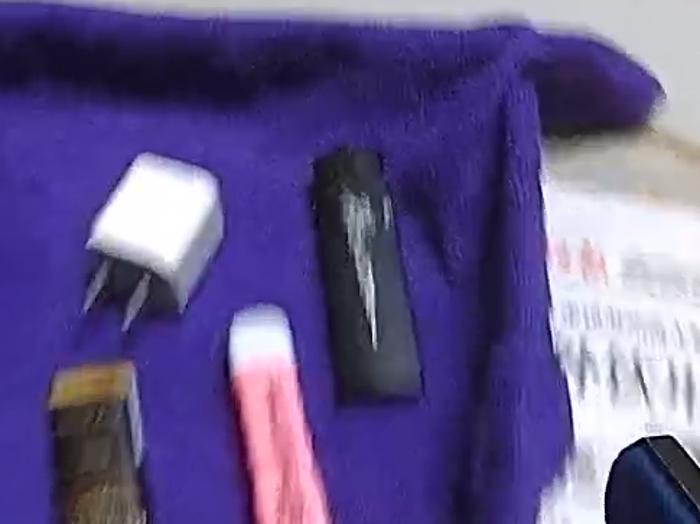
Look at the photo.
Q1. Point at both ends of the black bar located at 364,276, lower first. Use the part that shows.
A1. 384,405 and 342,147

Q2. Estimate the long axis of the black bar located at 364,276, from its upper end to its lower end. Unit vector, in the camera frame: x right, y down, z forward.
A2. (0.13, 0.83, -0.55)

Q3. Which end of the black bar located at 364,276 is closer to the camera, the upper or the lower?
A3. Lower

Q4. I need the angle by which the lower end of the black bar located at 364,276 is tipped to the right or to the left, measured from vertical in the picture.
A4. 9 degrees right

